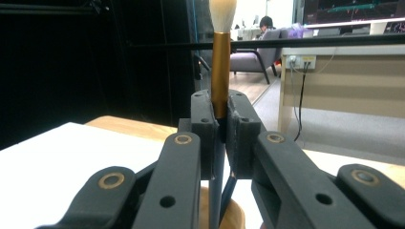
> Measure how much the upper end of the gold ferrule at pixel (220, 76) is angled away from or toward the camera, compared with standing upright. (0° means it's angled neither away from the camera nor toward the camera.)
7 deg away
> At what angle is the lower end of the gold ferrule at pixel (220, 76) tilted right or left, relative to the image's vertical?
2 deg left
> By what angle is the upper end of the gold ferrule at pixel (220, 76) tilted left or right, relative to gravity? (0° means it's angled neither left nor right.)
5 deg right
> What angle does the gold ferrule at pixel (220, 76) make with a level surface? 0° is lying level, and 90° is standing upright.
81 deg
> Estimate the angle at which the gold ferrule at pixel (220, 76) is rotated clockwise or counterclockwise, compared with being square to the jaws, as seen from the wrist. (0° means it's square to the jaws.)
1 deg clockwise
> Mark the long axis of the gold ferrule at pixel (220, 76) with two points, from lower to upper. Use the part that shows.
(219, 117) and (222, 32)
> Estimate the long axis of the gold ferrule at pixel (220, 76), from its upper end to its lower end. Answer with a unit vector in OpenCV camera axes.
x=-0.02, y=0.96, z=0.27
